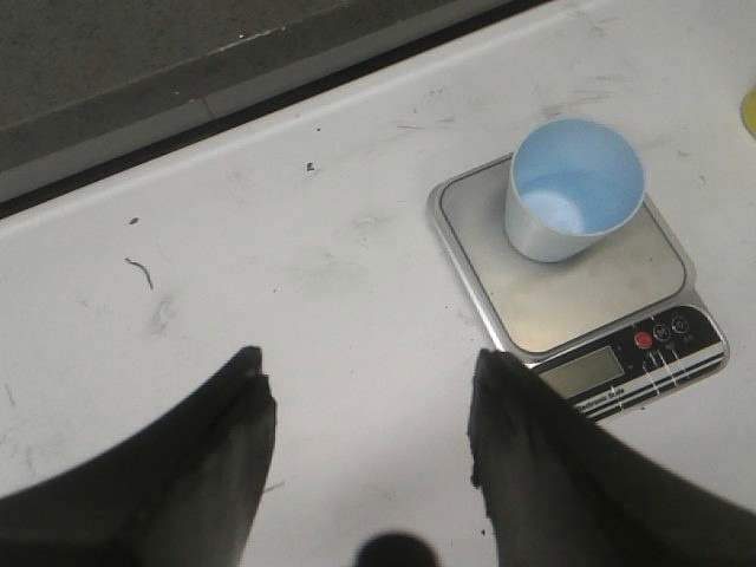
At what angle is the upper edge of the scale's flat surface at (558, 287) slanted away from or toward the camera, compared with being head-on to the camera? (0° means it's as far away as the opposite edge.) 16° away from the camera.
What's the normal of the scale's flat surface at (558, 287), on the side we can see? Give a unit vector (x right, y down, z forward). [-0.04, -0.27, -0.96]
